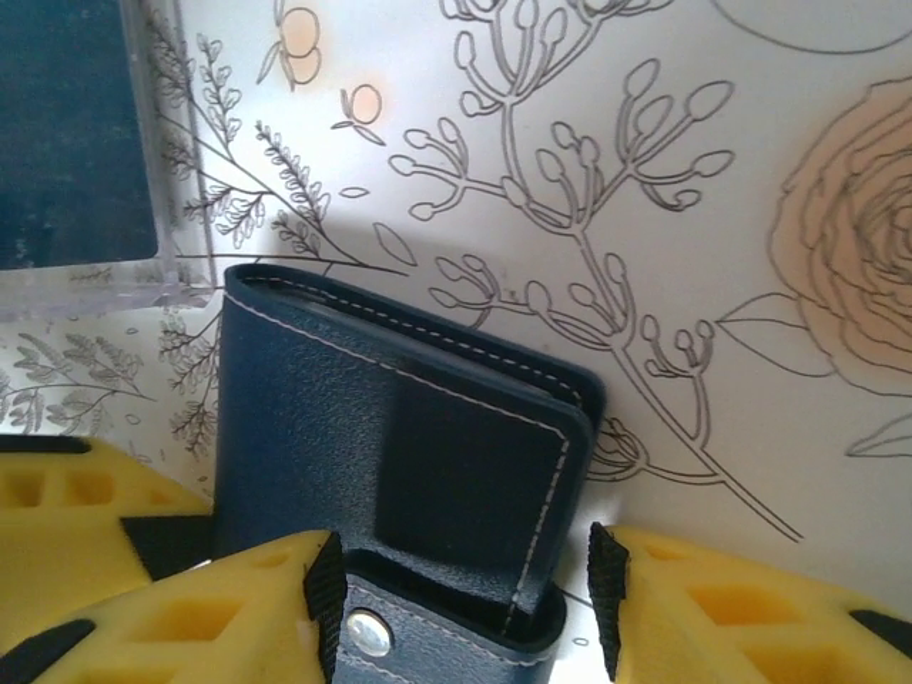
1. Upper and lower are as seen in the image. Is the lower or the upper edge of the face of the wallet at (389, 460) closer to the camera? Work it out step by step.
Normal (right, down, forward): [-0.40, 0.22, -0.89]
Result: The upper edge.
